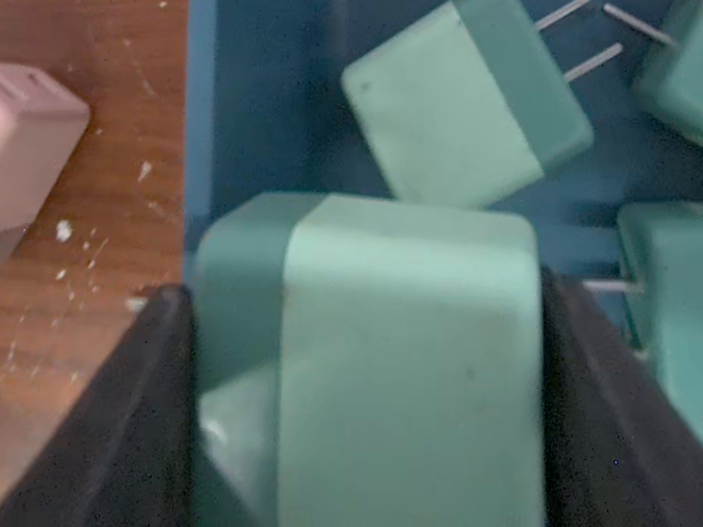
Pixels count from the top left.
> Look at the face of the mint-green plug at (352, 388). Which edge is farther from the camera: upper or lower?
lower
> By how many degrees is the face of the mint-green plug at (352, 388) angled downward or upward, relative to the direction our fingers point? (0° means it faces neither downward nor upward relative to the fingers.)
up by 38°
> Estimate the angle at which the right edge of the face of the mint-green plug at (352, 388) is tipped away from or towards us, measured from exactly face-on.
towards by 6°
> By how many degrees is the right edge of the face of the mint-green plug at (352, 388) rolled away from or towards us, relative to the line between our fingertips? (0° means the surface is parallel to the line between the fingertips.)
towards by 6°
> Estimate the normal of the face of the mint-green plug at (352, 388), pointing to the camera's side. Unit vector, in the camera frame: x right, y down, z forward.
x=-0.10, y=0.21, z=-0.97
